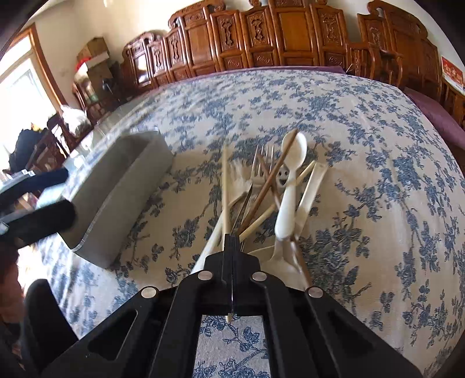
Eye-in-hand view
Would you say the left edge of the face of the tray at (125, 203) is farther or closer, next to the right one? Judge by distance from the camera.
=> Closer
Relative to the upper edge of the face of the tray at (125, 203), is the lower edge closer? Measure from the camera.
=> No
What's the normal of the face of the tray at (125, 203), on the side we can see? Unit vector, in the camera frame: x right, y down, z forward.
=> (0.92, 0.10, -0.37)
